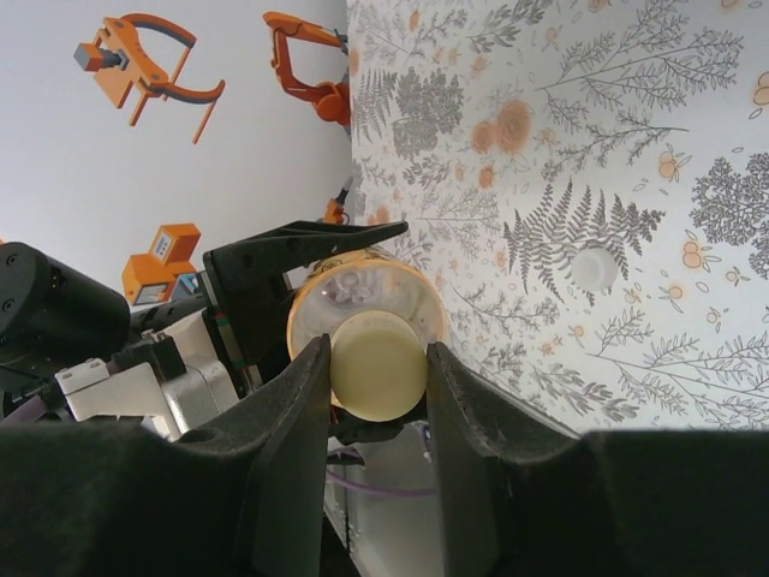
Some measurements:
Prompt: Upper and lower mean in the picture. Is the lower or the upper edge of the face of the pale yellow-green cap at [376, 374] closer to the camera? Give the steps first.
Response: Normal (right, down, forward): x=0.01, y=0.32, z=-0.95
Result: Upper

